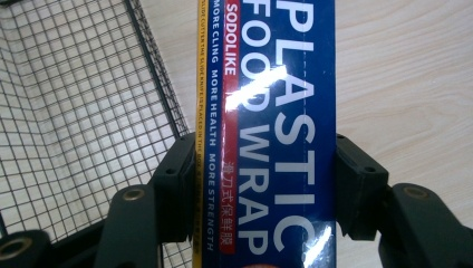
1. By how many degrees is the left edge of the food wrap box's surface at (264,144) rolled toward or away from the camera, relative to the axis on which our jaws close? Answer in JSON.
{"direction": "toward", "degrees": 5}
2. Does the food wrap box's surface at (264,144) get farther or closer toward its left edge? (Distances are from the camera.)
closer
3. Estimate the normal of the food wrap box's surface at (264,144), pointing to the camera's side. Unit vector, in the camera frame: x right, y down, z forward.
(0.09, -0.09, -0.99)
